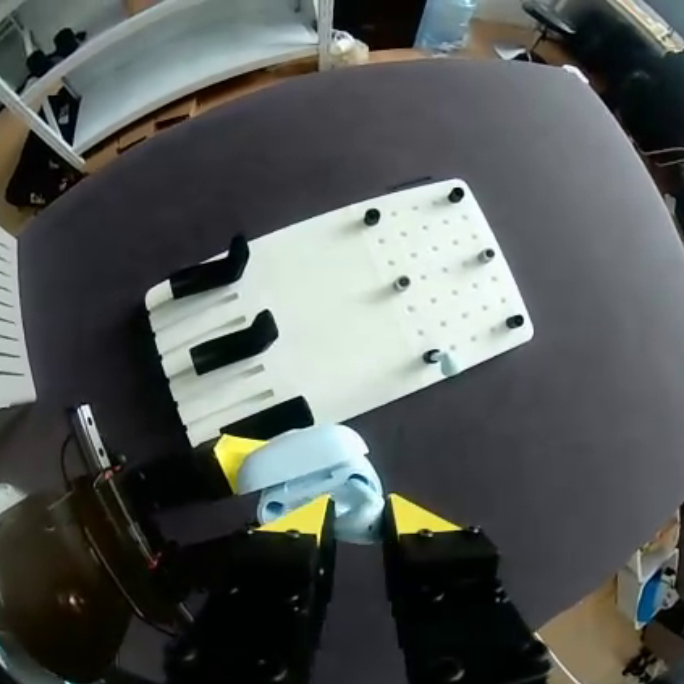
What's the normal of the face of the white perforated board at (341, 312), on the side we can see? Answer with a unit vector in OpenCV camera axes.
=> [0.04, -0.11, -0.99]
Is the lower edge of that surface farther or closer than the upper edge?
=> Closer.
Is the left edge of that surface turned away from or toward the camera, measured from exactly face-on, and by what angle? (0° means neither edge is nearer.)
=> 2° toward.
